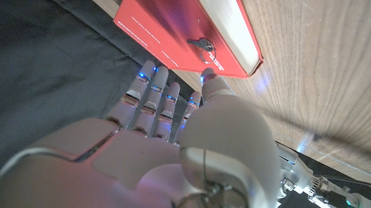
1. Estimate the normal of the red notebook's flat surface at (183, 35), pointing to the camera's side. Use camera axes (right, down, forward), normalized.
(-0.49, 0.86, -0.09)
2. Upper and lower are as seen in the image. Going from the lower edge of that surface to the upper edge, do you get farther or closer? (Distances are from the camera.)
Closer.
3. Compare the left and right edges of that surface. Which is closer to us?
Right.
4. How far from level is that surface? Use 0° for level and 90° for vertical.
2°.
